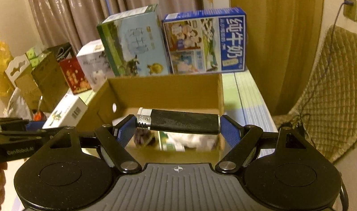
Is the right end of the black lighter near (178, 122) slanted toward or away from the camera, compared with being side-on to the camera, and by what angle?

Toward by 1°.

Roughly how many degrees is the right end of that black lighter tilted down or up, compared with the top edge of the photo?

Down by 5°.

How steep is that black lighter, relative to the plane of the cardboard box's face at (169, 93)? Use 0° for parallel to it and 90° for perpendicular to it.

4°.

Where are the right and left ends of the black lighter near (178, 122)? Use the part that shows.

(220, 125) and (136, 117)

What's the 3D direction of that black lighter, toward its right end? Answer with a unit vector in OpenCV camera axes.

(1.00, 0.09, -0.03)

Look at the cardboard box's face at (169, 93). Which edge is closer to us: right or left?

Right.

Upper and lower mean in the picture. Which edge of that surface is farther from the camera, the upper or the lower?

Lower.

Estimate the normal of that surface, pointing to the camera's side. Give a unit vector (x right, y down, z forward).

(-0.16, 0.73, -0.67)

